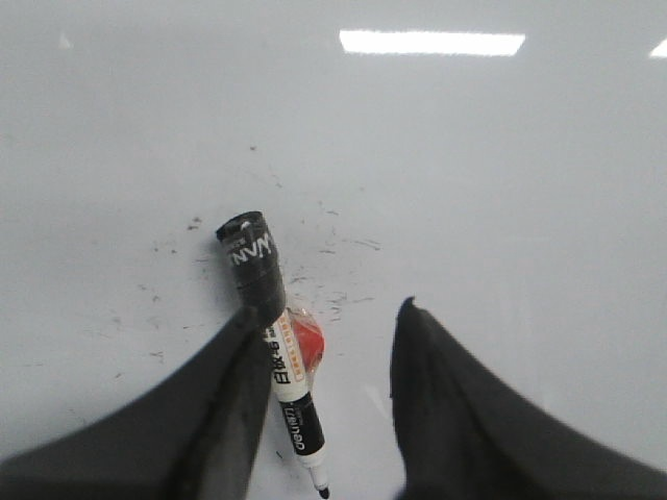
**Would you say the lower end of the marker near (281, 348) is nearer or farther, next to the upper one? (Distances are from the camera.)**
Farther.

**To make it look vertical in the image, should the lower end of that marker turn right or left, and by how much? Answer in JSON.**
{"turn": "left", "degrees": 16}

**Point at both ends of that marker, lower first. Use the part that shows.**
(323, 499) and (243, 213)

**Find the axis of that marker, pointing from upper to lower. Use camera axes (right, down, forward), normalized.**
(0.21, 0.91, 0.36)

